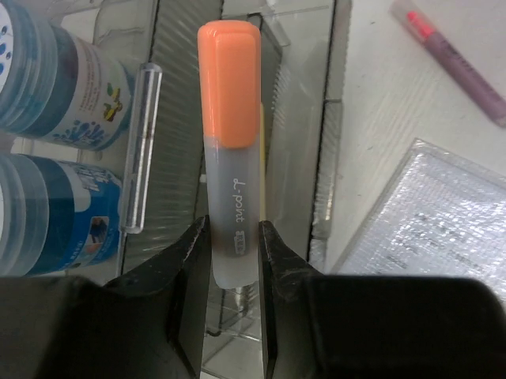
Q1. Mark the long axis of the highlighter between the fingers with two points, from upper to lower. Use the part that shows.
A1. (227,20) and (234,288)

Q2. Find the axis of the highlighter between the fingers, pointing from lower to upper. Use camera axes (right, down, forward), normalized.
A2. x=0.00, y=-0.93, z=-0.38

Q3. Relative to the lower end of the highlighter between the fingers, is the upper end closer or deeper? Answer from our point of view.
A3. Closer.

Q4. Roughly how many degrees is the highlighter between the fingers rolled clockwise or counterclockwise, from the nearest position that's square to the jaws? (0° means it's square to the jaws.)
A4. 0°.

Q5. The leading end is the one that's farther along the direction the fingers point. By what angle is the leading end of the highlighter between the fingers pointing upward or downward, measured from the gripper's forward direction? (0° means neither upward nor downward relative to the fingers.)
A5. 62° upward.

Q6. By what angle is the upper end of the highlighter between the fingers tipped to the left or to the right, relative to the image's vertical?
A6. 1° to the left.

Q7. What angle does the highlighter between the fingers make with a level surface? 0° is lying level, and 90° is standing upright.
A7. 24°.

